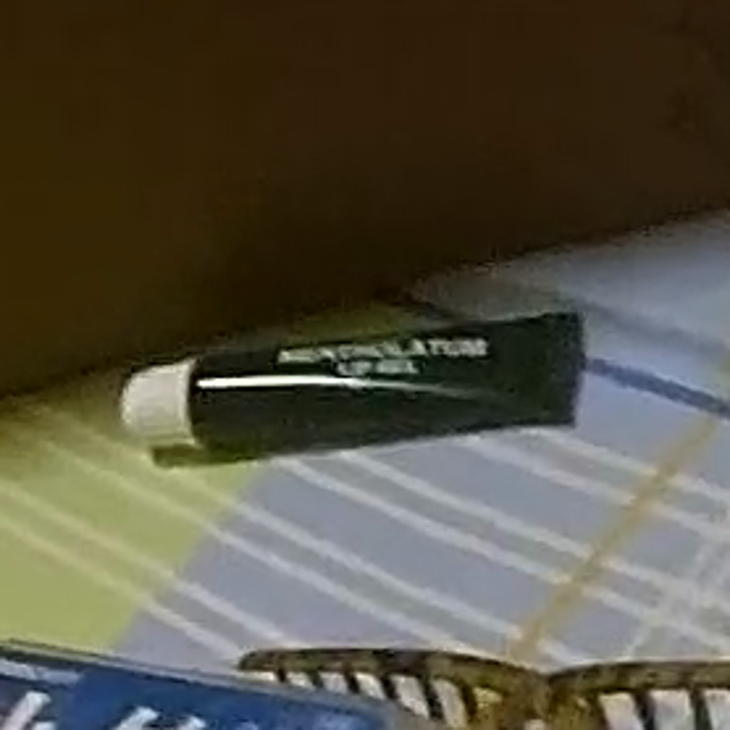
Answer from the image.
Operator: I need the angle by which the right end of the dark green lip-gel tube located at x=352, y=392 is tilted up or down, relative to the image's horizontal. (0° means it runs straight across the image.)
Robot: Up by 7 degrees
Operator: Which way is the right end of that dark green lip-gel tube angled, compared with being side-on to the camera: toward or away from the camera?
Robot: Toward the camera
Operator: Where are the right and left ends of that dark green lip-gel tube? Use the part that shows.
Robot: x=587, y=366 and x=119, y=421
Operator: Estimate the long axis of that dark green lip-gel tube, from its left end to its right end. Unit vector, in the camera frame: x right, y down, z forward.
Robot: [0.96, -0.10, -0.27]
